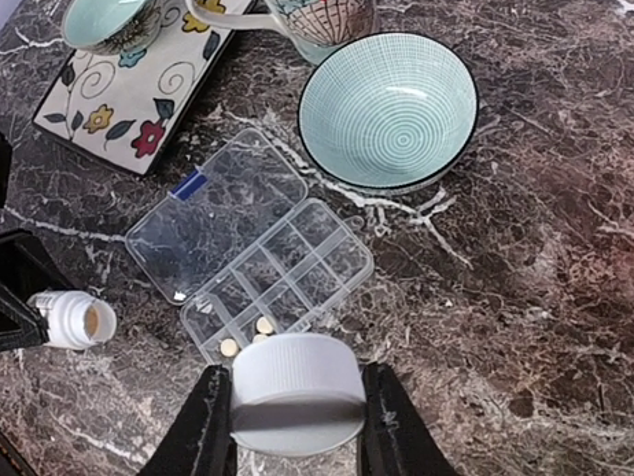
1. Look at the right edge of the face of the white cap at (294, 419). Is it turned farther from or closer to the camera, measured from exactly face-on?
farther
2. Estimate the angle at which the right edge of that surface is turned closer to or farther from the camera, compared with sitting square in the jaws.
farther by 5 deg
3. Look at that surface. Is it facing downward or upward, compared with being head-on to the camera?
down
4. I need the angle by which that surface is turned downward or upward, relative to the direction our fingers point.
down by 1 deg
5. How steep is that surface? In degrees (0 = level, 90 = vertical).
59 deg
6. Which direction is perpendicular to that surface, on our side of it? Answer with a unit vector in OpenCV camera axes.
[0.13, 0.60, -0.79]
